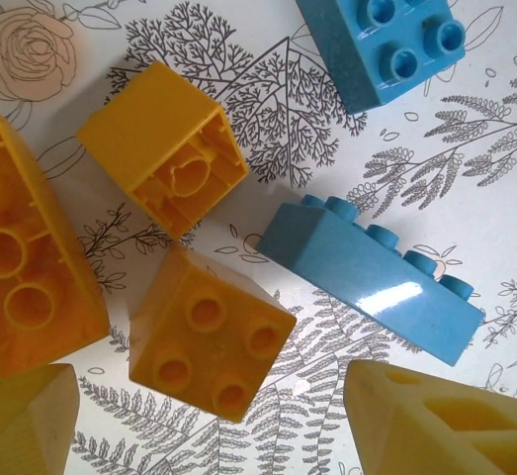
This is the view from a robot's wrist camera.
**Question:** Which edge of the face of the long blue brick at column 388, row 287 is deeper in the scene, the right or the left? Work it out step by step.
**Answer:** Normal (right, down, forward): [0.30, 0.16, -0.94]
Result: Right

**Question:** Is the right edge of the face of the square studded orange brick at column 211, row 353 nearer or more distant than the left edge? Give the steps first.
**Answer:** Normal (right, down, forward): [0.25, 0.13, -0.96]
Result: More distant

